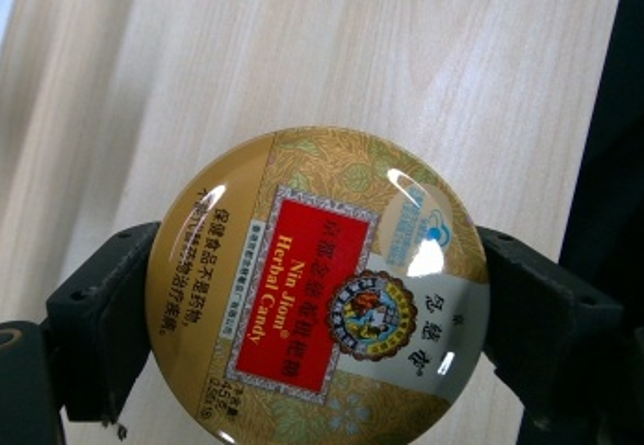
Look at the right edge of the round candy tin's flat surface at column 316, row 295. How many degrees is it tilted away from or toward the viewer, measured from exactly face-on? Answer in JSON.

{"direction": "away", "degrees": 5}

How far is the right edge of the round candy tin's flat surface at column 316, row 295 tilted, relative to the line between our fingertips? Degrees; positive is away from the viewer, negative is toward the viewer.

-1

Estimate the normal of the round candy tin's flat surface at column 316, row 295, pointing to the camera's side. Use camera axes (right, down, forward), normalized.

(0.11, 0.03, -0.99)

